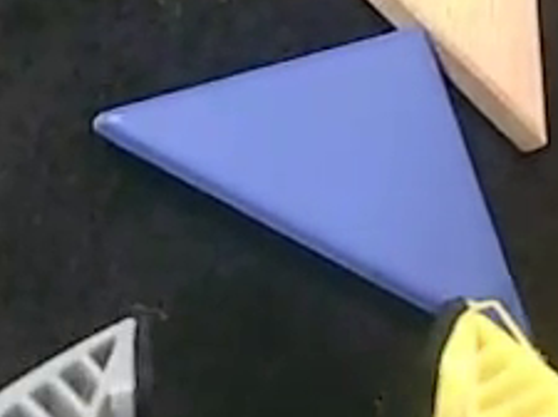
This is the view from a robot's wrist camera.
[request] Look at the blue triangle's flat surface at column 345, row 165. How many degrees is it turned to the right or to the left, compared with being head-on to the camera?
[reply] to the right by 16 degrees
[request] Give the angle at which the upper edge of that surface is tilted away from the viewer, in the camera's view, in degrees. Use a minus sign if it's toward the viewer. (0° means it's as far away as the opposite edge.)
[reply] 10
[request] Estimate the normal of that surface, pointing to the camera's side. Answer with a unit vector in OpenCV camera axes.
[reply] x=0.21, y=-0.12, z=-0.97
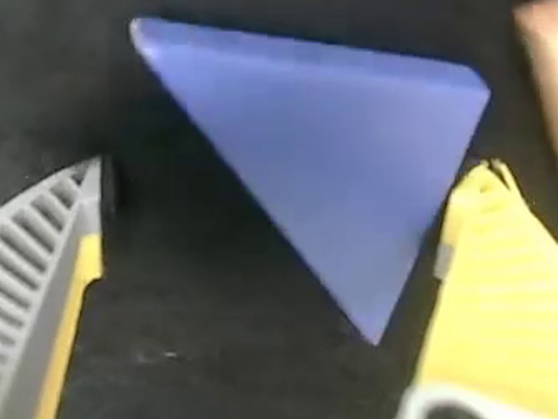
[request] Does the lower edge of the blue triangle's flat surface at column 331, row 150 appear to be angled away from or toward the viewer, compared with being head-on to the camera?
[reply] away from the viewer
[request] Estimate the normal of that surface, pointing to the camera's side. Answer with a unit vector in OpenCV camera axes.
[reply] x=0.15, y=0.62, z=-0.77
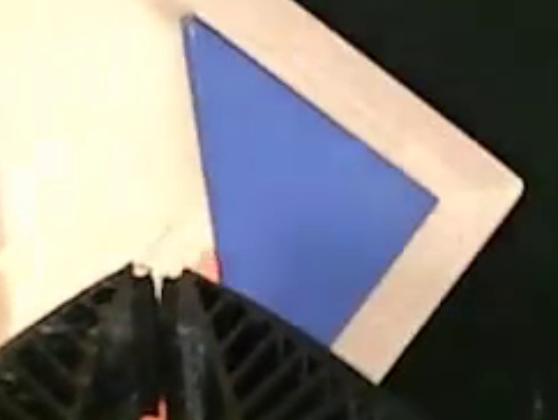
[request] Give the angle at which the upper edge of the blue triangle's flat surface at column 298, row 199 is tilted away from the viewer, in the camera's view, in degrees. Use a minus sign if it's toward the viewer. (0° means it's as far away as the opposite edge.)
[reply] -9
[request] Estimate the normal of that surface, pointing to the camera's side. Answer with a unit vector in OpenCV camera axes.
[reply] x=0.12, y=0.16, z=-0.98
